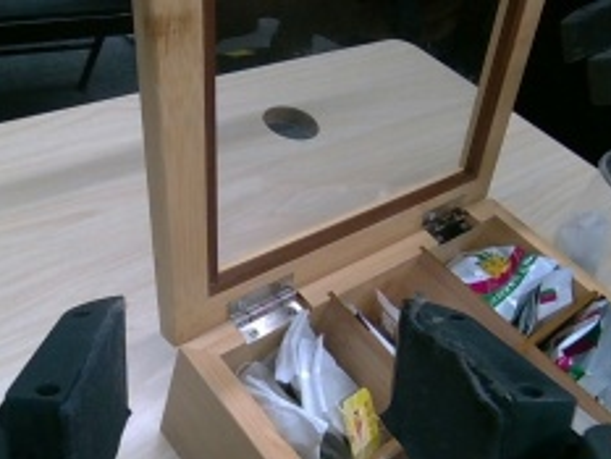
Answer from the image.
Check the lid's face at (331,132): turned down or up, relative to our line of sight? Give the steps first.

Normal (right, down, forward): (0.71, 0.33, -0.63)
Result: Down

